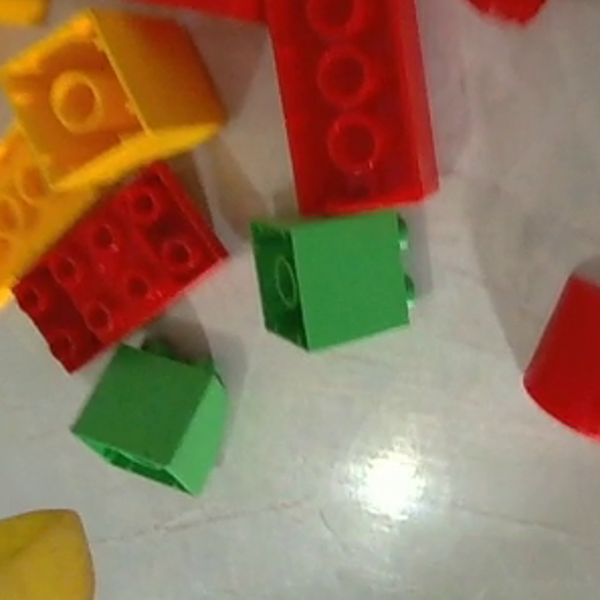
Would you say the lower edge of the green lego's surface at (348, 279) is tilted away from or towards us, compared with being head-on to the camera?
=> Away
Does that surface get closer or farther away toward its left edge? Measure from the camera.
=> Closer
